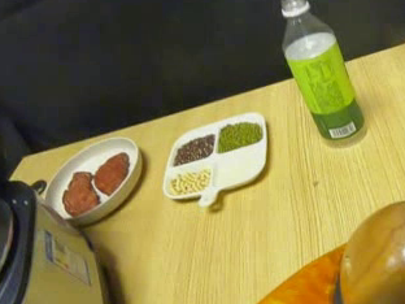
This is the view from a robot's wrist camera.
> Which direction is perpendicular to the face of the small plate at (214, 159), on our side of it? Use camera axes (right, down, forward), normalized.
(-0.47, -0.67, -0.57)
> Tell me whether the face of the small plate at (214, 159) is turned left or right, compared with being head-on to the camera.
left
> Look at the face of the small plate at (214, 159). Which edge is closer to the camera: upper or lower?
lower
